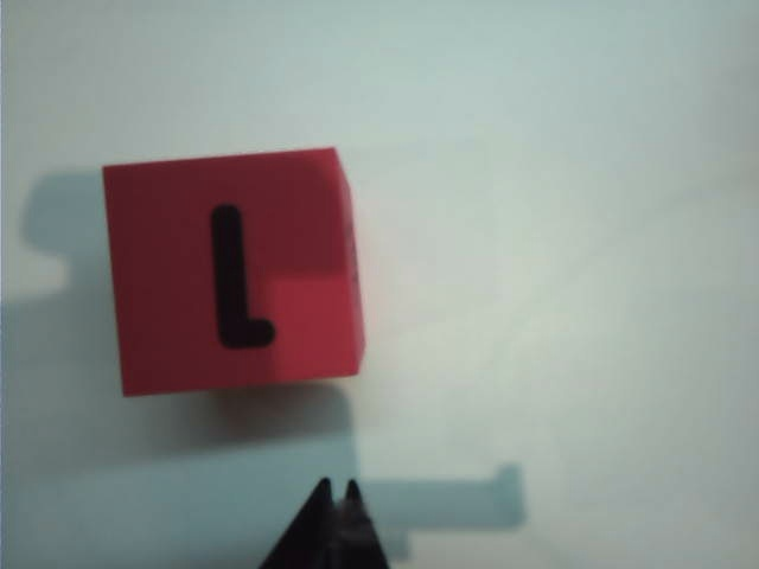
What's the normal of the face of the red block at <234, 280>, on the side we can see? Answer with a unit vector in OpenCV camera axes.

x=-0.01, y=0.02, z=-1.00

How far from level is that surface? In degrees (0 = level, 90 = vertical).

2 degrees

